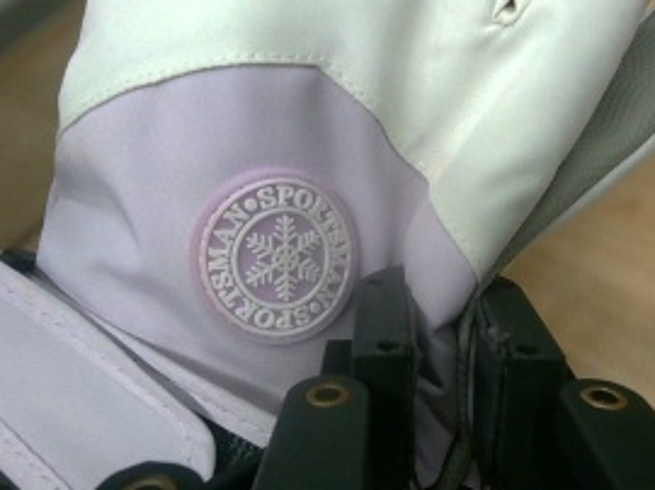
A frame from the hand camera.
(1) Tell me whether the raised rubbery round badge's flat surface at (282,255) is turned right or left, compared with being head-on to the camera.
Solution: right
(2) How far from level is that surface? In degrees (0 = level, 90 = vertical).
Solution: 50 degrees
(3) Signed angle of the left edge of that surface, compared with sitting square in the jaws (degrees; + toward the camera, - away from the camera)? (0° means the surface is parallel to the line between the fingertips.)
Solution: 19
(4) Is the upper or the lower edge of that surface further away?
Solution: the lower edge
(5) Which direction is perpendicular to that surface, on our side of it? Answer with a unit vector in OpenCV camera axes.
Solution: (0.23, 0.14, -0.96)
